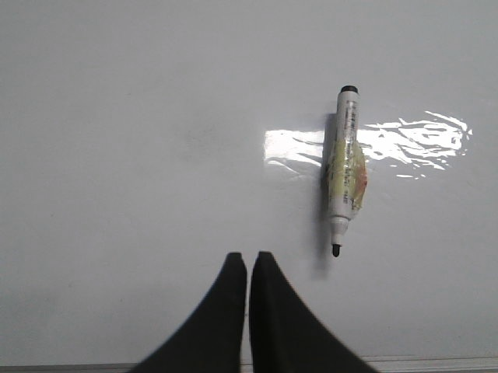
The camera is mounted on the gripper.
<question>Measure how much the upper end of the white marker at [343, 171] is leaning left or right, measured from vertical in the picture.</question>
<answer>4 degrees right</answer>
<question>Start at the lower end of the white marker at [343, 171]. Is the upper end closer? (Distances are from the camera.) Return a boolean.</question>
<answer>False</answer>
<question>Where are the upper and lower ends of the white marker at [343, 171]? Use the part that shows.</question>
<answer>[349, 85] and [338, 256]</answer>
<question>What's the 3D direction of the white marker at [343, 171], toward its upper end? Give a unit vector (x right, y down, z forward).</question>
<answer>x=0.14, y=-0.94, z=0.30</answer>
